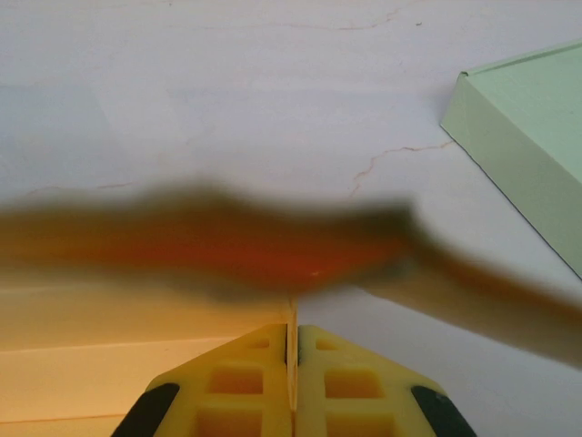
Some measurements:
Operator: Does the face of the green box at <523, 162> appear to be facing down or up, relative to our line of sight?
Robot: down
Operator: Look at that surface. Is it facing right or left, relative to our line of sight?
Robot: left
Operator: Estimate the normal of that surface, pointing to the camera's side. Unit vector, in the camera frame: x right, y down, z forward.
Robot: x=-0.95, y=0.28, z=-0.17
